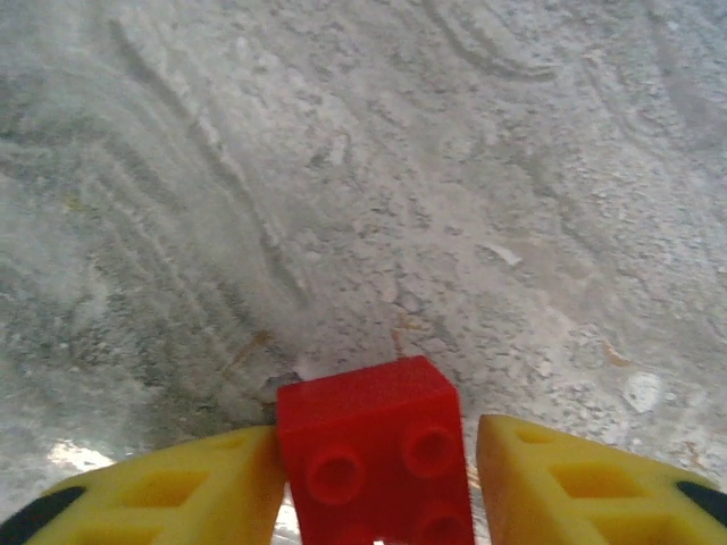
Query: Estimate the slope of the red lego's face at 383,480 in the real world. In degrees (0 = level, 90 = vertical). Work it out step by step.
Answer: Normal (right, down, forward): [0.12, 0.11, -0.99]
Up: [0.20, 0.14, -0.97]
Result: 5 deg
